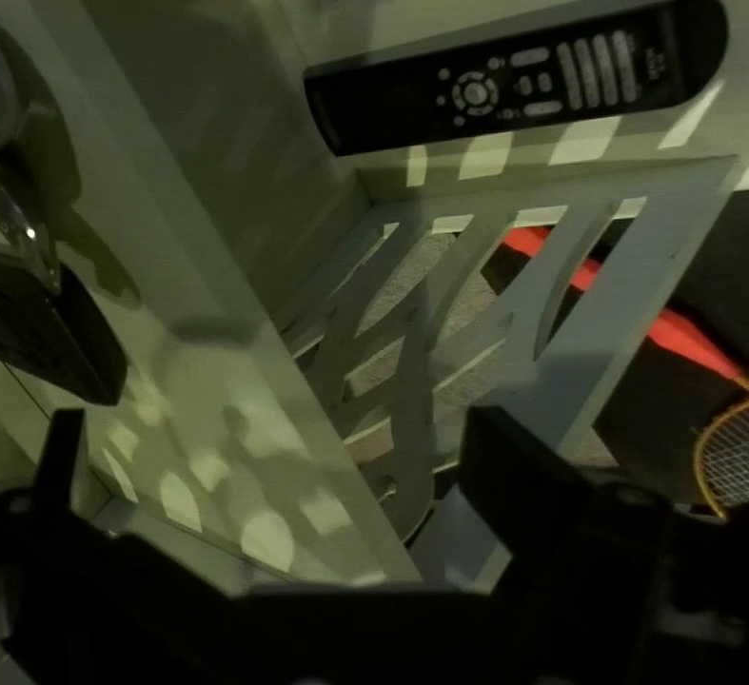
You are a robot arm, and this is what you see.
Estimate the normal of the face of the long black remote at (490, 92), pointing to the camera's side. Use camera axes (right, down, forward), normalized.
[-0.55, 0.61, -0.56]
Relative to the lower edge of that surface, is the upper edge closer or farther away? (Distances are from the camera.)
closer
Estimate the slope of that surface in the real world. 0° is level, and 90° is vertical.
4°
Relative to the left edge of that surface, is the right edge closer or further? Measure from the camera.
closer
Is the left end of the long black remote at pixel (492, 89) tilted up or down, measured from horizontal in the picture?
down
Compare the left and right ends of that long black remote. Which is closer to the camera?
right
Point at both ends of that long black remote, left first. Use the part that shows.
(308, 123) and (728, 46)
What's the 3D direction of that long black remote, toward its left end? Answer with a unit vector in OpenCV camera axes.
[-0.78, -0.12, 0.62]
